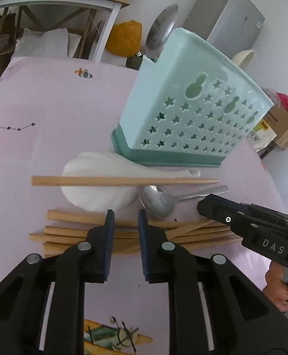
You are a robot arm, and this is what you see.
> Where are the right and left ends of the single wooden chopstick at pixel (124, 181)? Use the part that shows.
(219, 180) and (30, 181)
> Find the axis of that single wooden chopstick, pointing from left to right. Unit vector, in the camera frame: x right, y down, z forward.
[0.85, 0.01, 0.53]
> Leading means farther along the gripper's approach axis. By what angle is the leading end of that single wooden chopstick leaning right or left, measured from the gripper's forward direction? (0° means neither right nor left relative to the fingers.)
66 deg right
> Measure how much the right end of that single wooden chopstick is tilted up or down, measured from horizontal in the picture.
0 deg
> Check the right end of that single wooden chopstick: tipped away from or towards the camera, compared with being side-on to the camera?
away from the camera
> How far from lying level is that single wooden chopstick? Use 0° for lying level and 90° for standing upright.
2 deg
